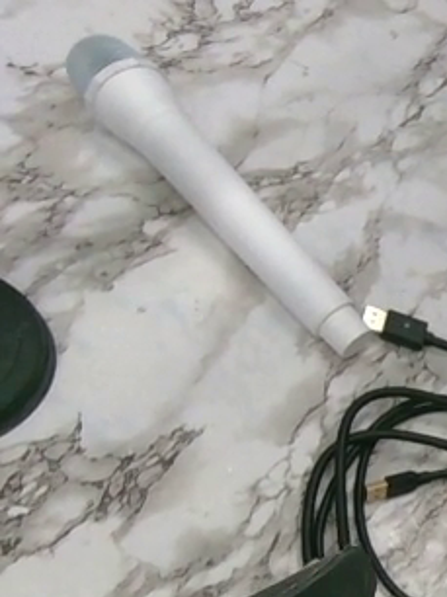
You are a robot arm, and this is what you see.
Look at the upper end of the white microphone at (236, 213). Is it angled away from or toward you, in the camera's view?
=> away
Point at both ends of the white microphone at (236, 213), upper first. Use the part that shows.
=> (75, 44) and (361, 345)
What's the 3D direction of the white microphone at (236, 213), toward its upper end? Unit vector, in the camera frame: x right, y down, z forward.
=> [-0.60, -0.70, 0.38]
